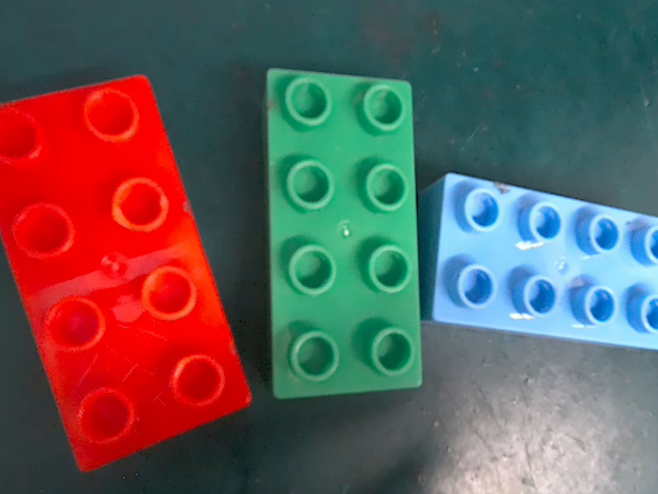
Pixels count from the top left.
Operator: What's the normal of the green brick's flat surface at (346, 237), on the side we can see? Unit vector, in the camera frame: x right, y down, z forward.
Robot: (0.11, -0.15, -0.98)
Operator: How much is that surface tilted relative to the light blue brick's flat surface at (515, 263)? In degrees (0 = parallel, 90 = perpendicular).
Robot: 2 degrees
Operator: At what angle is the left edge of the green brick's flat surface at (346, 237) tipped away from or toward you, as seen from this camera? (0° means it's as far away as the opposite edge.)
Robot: 8 degrees toward me
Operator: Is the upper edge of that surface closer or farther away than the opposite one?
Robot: Farther away
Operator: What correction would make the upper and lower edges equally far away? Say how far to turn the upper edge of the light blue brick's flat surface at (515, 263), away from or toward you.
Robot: Turn it 7 degrees toward me
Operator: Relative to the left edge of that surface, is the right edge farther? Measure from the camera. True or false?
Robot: True
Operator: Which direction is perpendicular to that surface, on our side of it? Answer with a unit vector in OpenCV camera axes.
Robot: (0.14, -0.13, -0.98)
